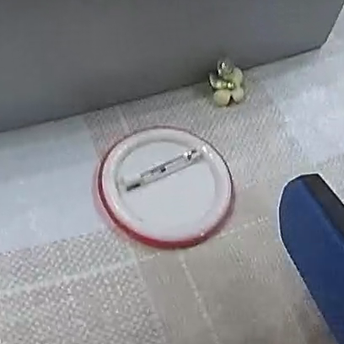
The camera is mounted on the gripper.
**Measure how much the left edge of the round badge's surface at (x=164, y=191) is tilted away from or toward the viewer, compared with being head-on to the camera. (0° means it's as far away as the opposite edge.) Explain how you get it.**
Normal (right, down, forward): [0.22, -0.52, -0.83]
Result: Toward by 14 degrees.

